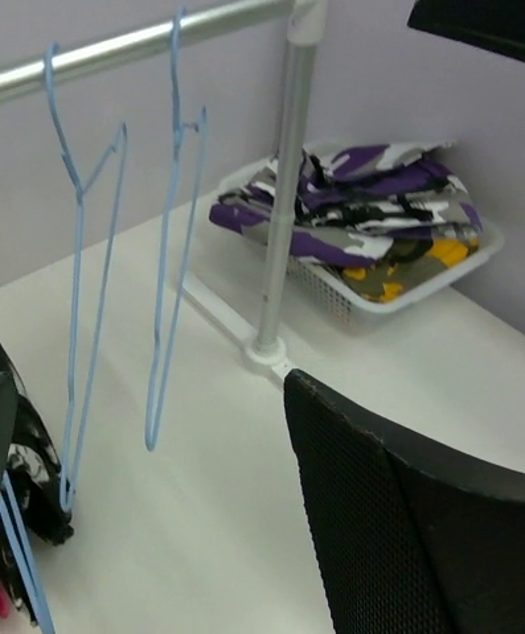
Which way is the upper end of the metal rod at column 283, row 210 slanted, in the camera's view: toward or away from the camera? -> toward the camera
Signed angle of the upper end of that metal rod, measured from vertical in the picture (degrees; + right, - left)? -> 7
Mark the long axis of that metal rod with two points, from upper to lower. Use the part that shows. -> column 303, row 45 and column 264, row 356
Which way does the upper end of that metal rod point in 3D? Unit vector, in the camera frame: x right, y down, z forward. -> [0.07, -0.64, -0.77]
